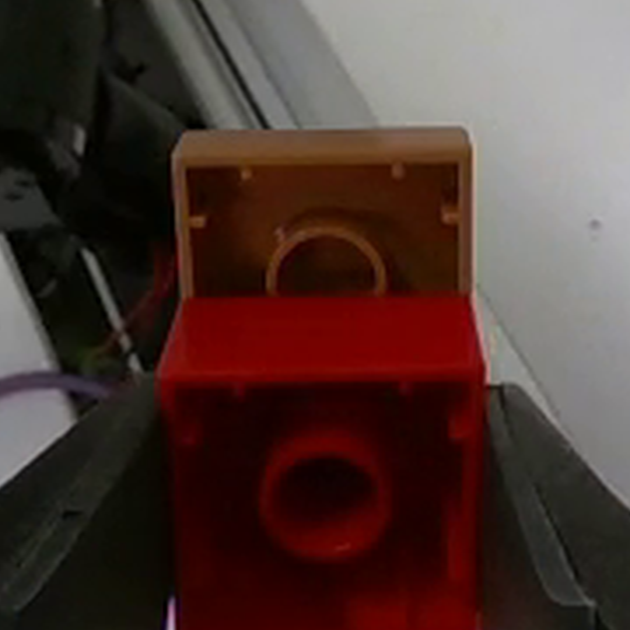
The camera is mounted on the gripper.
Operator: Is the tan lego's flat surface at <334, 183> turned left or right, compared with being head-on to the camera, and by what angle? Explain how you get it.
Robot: Normal (right, down, forward): (-0.09, 0.41, -0.91)
Result: left by 5 deg
